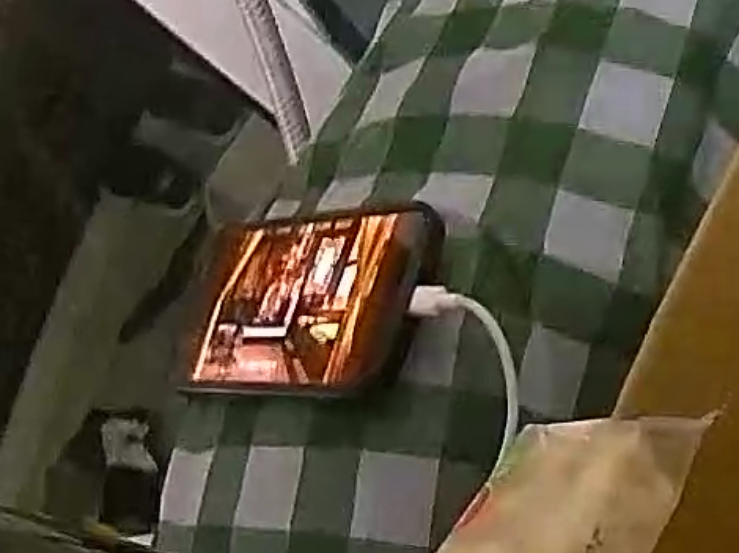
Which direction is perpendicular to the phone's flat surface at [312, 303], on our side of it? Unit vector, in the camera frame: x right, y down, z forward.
[-0.69, -0.46, -0.57]
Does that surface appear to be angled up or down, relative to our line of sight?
up
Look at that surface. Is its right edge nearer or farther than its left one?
nearer
